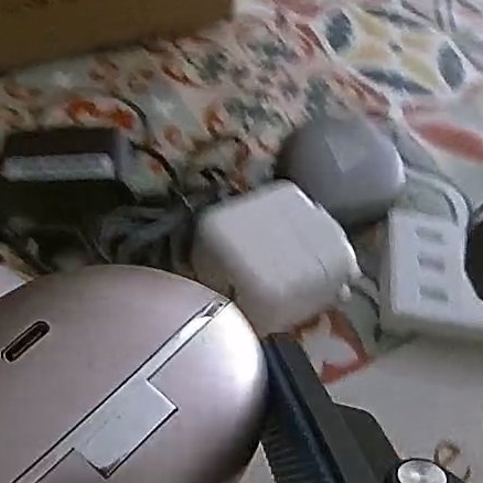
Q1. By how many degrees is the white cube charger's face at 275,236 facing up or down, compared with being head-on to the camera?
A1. 40 degrees up

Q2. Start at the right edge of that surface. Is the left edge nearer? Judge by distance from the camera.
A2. Yes

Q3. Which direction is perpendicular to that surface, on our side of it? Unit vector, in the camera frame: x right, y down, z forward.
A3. (0.16, -0.63, -0.76)

